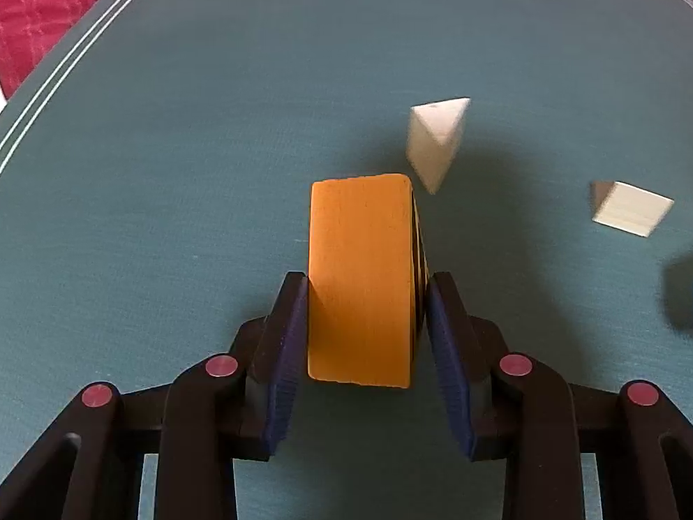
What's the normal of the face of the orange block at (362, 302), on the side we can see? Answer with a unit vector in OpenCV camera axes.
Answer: (-0.38, -0.06, -0.92)
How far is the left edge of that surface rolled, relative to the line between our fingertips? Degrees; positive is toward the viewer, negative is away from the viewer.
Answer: -19
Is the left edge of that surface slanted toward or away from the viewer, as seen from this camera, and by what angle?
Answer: 20 degrees away
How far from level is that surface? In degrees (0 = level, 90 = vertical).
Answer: 36 degrees
